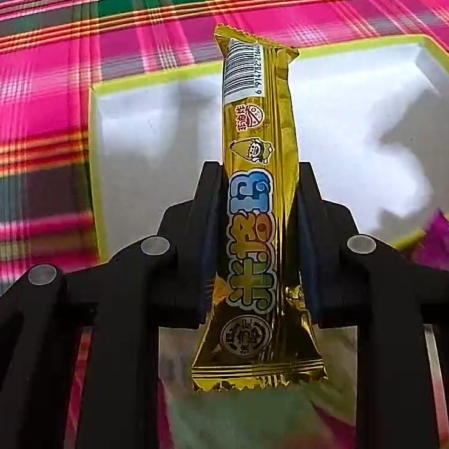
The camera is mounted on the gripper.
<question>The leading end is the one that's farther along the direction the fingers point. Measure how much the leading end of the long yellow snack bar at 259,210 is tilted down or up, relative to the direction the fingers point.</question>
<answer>36° up</answer>
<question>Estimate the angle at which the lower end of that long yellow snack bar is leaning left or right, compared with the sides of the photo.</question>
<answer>1° right</answer>
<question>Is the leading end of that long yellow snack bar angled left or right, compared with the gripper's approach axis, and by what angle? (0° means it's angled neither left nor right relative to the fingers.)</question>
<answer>0°</answer>
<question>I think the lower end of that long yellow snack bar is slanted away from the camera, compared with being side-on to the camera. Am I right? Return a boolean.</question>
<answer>False</answer>
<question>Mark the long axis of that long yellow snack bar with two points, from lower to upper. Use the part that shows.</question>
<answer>261,392 and 256,24</answer>
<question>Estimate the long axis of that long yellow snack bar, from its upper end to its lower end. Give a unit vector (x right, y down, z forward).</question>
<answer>(-0.03, 0.96, -0.29)</answer>
